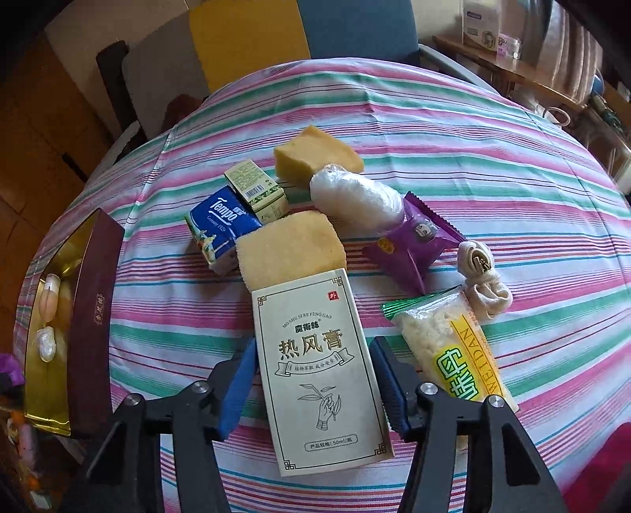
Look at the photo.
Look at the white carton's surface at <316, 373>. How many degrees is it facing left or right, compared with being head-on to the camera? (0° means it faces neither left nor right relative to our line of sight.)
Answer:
12° left
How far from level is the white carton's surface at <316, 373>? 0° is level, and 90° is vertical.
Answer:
3°
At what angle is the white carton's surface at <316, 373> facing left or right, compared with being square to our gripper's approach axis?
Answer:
16° left
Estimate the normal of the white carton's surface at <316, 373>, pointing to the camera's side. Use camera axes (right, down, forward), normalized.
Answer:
[-0.21, -0.50, -0.84]
